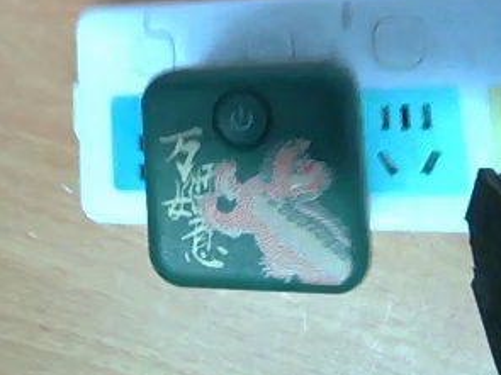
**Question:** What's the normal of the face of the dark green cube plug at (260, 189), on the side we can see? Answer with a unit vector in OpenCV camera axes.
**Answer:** x=-0.17, y=0.19, z=-0.97

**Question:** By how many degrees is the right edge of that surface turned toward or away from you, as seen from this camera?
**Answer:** Toward me by 9 degrees

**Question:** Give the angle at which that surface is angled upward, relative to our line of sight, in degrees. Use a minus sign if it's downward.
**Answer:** -11

